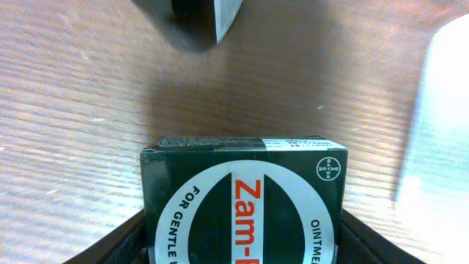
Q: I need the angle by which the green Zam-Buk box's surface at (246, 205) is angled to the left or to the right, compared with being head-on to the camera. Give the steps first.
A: Normal (right, down, forward): x=0.04, y=0.13, z=-0.99
Result: Right by 5 deg
